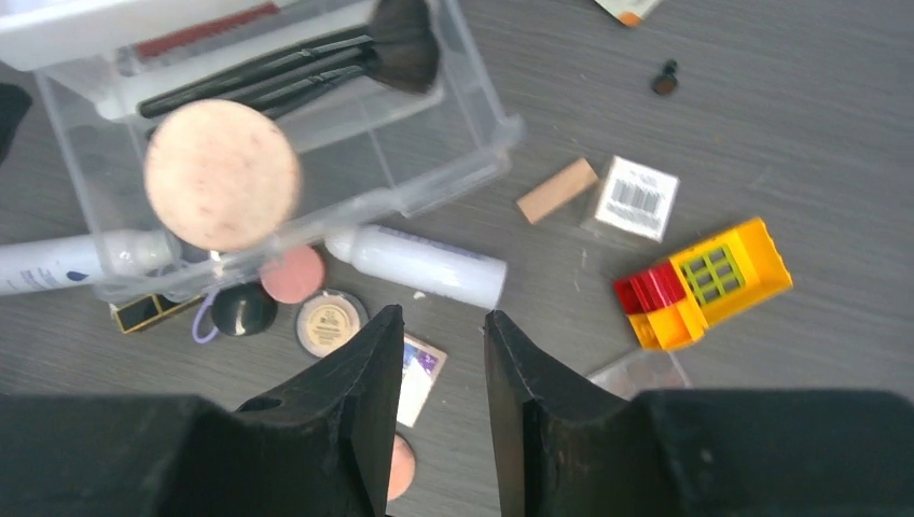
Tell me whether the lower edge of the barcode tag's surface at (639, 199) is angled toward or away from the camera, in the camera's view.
toward
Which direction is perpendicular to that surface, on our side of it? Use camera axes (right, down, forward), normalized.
[0.01, -0.12, -0.99]
